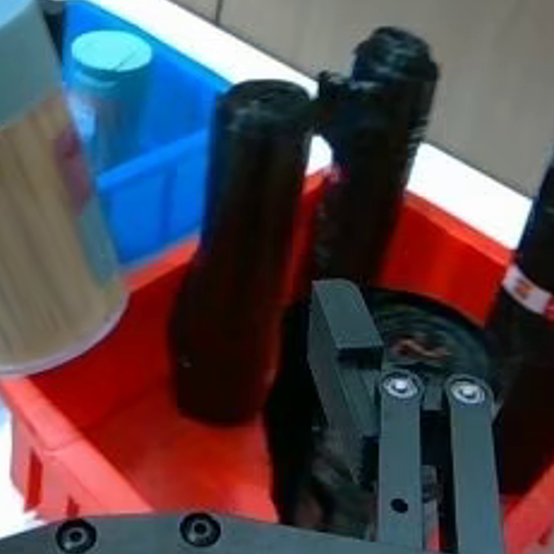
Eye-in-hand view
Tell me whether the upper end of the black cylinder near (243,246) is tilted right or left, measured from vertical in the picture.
right
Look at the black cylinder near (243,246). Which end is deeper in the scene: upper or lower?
the lower end
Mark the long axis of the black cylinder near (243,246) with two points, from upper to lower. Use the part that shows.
(270,79) and (215,423)
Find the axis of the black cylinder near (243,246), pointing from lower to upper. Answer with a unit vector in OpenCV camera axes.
[0.16, -0.76, -0.63]
